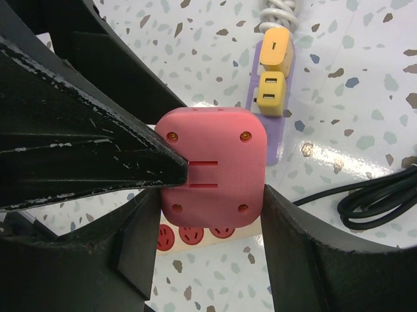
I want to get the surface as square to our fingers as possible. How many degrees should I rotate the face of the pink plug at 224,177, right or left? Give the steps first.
Normal (right, down, forward): (-0.05, 0.33, -0.94)
Fingers: (0.01, -0.76, 0.65)
Result: Turn it 2 deg right
